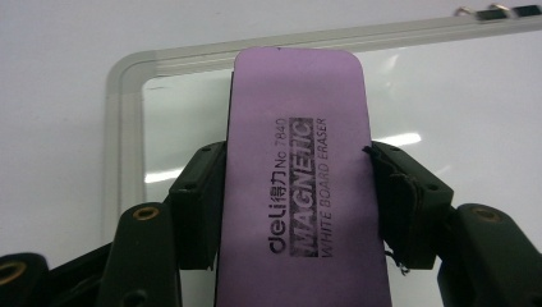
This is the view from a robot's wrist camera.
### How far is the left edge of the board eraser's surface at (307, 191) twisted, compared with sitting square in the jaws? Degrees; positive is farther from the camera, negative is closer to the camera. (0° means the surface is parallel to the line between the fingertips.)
-3

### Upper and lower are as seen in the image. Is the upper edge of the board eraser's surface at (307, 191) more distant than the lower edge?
yes

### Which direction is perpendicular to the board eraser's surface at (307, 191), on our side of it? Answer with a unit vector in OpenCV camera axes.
[0.06, -0.34, -0.94]

